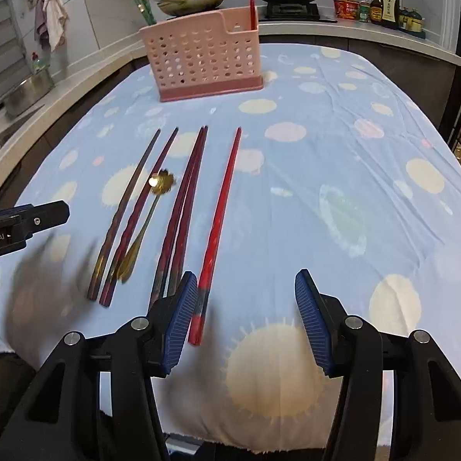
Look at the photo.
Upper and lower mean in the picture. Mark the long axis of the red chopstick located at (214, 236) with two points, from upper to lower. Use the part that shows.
(239, 127) and (194, 345)
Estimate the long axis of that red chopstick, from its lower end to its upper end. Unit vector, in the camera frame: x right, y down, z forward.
[0.14, -0.82, 0.55]
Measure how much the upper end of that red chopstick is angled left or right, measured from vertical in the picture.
Right by 12°
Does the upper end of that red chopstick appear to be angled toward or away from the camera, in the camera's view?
Away from the camera
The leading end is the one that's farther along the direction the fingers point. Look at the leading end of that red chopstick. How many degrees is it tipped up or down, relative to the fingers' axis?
Up by 38°
